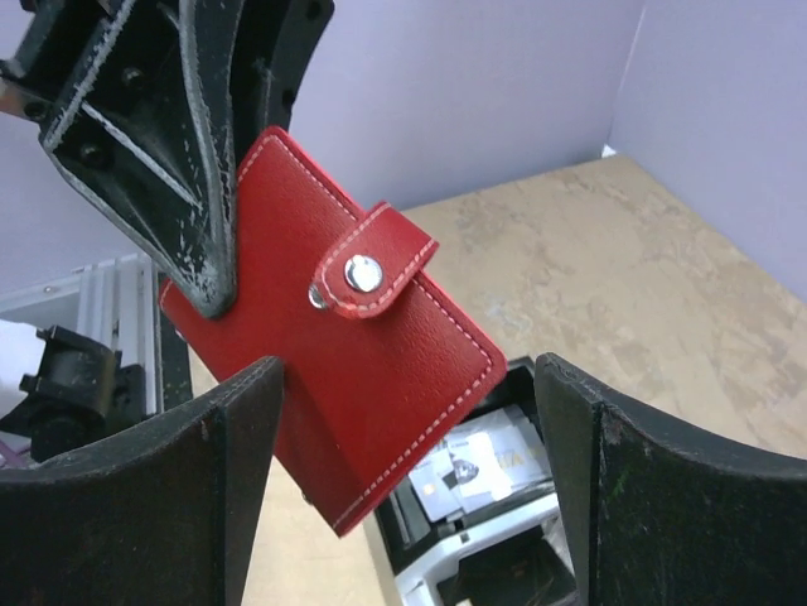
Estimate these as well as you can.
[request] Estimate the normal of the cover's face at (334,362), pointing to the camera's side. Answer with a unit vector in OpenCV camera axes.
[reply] [-0.42, -0.04, -0.91]
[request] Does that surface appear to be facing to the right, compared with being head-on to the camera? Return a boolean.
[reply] False
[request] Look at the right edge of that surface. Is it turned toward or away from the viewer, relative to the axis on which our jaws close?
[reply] Toward the viewer.
